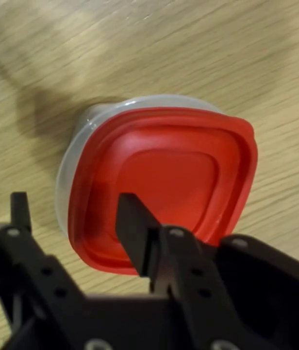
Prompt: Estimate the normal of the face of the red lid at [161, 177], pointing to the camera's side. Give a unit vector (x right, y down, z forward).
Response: [0.35, 0.49, -0.80]

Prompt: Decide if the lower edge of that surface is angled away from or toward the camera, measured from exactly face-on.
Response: away

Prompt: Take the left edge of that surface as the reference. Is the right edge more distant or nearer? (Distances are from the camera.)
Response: more distant

